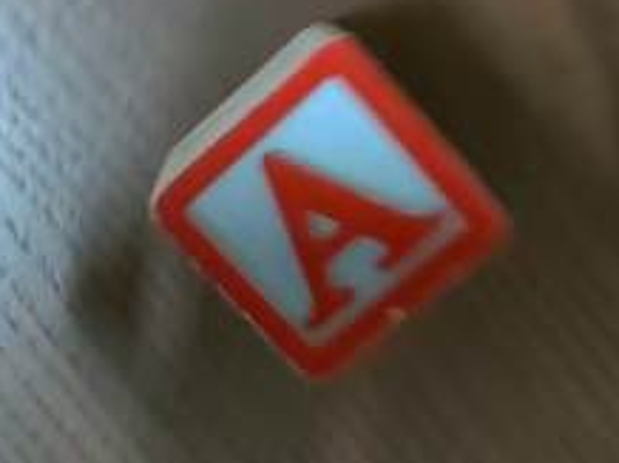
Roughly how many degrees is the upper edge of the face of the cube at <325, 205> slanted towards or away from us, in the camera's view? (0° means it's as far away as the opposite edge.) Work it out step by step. Normal (right, down, forward): x=0.05, y=0.23, z=-0.97
Result: 12 degrees towards.
